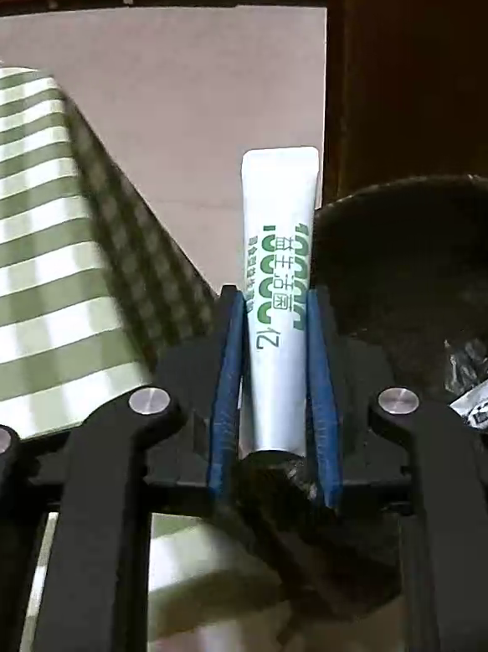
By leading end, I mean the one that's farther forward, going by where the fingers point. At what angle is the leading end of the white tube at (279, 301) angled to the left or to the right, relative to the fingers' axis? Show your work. Ends: upper (282, 146); lower (276, 455)
Axis, lower to upper (right, down, forward): (0.05, -0.90, 0.42)
Fingers: (0.05, -0.52, 0.85)
Result: 1 deg right.
